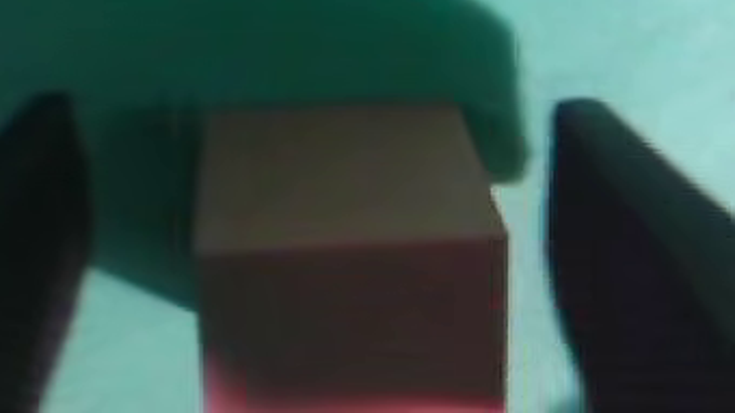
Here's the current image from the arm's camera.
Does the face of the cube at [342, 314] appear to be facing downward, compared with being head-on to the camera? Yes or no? Yes.
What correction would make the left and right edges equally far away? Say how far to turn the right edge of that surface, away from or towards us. Turn it 3° towards us.
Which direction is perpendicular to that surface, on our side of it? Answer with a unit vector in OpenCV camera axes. (0.06, 0.42, -0.91)
